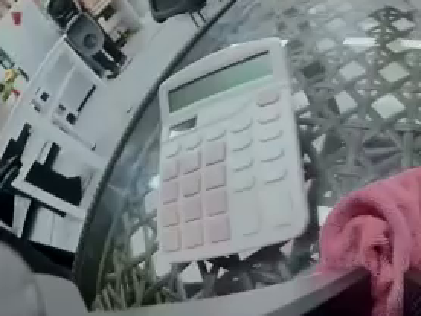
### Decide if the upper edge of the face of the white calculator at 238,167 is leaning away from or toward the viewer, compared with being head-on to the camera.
away

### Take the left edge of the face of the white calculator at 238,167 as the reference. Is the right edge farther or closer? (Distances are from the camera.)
closer

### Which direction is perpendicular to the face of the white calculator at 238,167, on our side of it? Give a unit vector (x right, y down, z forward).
[-0.66, -0.28, -0.70]

